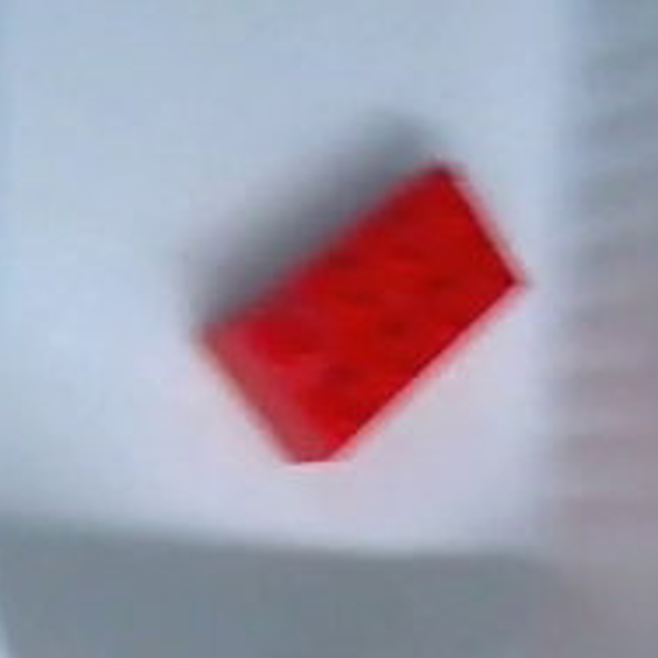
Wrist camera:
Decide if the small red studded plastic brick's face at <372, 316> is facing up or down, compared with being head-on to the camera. Up.
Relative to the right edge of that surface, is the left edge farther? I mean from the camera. No.
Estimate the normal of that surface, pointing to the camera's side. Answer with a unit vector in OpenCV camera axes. x=0.46, y=-0.15, z=-0.87
